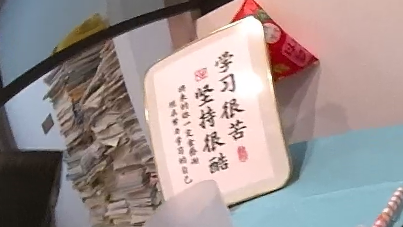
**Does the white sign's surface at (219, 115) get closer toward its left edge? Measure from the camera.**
no

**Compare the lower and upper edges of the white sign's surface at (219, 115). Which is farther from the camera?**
the upper edge

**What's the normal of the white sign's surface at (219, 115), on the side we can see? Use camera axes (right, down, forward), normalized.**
x=-0.46, y=-0.16, z=-0.88

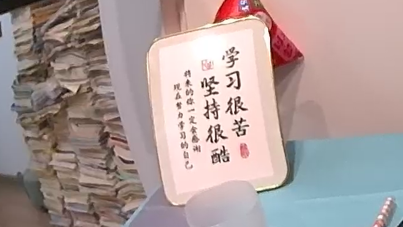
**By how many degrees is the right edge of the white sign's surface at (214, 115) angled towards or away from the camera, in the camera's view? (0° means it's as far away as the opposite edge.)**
14° towards the camera

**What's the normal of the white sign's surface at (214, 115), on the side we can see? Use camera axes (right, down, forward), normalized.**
x=-0.28, y=-0.11, z=-0.95

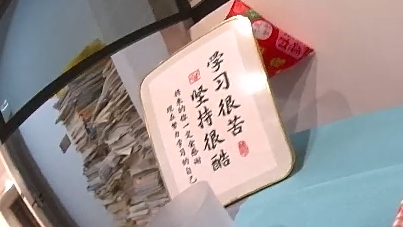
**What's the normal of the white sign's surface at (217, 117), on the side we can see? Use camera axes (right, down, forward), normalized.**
x=-0.51, y=-0.11, z=-0.86

